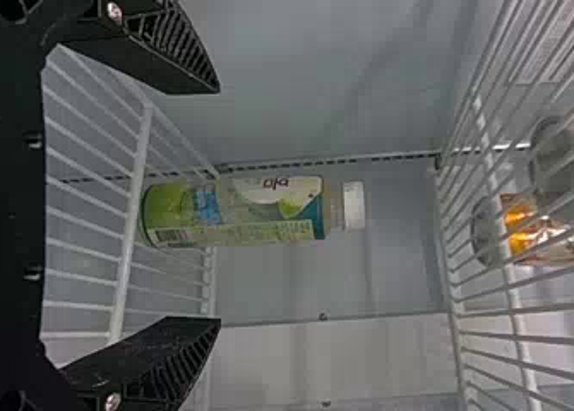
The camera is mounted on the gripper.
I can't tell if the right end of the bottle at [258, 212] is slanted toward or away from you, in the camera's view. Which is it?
toward
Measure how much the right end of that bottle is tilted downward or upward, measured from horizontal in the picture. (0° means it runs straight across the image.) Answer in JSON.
{"direction": "up", "degrees": 3}
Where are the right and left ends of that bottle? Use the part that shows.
[363, 207] and [139, 218]
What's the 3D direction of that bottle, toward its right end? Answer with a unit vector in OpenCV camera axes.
(0.99, -0.05, -0.16)
